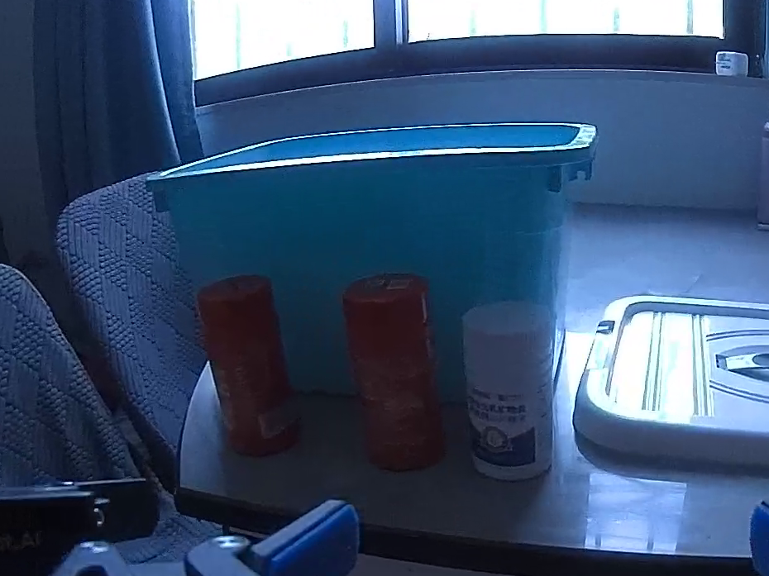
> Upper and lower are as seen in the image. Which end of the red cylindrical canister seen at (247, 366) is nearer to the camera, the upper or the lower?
Upper
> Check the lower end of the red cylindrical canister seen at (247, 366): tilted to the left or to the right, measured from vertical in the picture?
Right
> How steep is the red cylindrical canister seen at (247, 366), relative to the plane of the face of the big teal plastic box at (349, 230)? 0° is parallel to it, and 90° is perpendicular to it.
10 deg
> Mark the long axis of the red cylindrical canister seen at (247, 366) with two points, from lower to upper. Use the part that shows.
(269, 454) and (230, 278)
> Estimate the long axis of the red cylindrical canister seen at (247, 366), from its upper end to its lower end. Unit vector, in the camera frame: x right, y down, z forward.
(0.12, 0.96, 0.25)
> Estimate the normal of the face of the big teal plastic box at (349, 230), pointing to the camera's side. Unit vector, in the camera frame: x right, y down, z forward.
(-0.31, 0.44, -0.84)
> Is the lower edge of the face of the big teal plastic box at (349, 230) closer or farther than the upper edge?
Farther
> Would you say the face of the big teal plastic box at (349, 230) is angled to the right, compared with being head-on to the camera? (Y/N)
N
